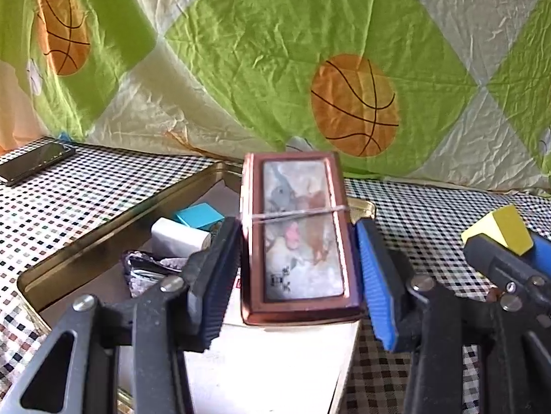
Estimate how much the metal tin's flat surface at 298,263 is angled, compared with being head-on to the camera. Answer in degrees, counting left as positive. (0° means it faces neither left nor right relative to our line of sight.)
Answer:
-6
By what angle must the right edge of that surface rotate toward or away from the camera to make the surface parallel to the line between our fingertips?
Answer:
Turn it toward the camera by 5°.
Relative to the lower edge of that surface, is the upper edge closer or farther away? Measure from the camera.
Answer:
Farther away.
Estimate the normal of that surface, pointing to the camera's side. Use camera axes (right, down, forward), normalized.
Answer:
(0.04, -0.39, -0.92)
